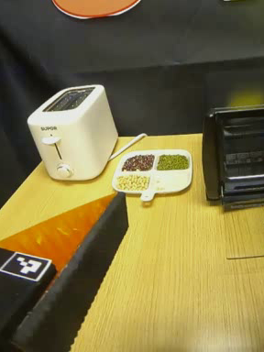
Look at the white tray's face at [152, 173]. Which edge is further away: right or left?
left

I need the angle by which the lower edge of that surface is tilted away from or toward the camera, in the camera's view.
50 degrees toward

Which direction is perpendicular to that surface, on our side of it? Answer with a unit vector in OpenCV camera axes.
[-0.17, -0.75, -0.64]

